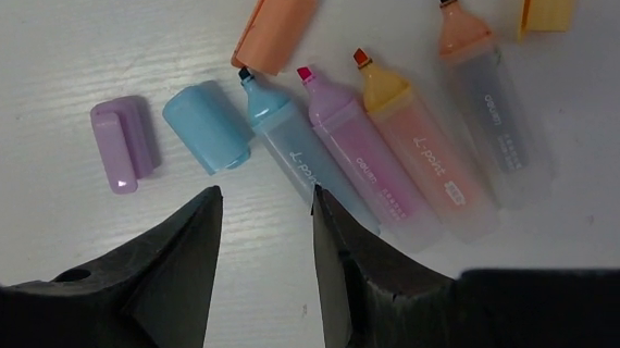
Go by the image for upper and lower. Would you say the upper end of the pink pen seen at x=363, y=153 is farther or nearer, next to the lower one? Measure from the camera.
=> nearer
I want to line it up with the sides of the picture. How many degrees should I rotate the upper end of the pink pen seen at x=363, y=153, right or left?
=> turn it right by 36 degrees
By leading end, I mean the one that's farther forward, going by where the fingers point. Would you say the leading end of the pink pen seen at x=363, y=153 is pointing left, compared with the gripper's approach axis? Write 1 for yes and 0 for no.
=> 1
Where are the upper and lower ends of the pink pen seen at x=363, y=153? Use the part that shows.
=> x=300, y=68 and x=428, y=244
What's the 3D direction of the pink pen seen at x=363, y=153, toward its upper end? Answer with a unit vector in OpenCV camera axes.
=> x=-0.59, y=-0.79, z=-0.19
